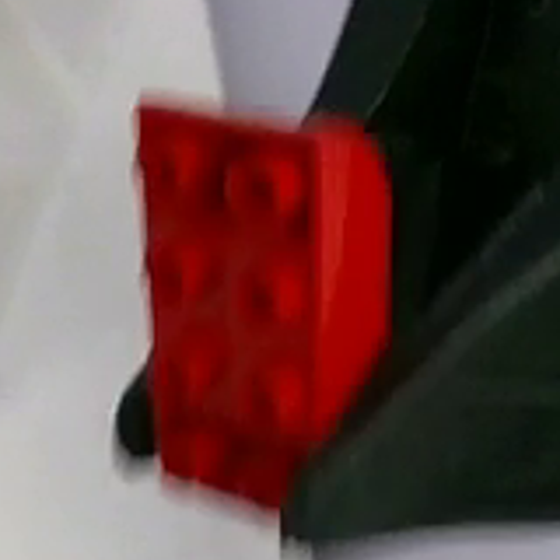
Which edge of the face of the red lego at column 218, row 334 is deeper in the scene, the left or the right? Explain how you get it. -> Normal (right, down, forward): (-0.46, 0.28, -0.84)
Result: The left edge.
